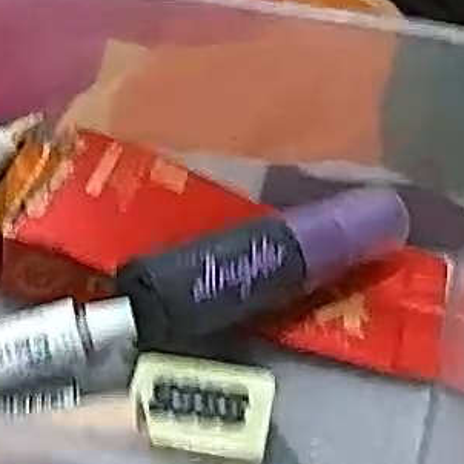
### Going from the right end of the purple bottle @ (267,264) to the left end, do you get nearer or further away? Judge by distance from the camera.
nearer

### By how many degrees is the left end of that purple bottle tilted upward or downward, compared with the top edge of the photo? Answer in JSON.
{"direction": "down", "degrees": 23}

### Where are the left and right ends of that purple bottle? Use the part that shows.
(128,322) and (404,205)

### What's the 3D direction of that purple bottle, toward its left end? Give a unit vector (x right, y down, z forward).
[-0.78, 0.31, -0.54]

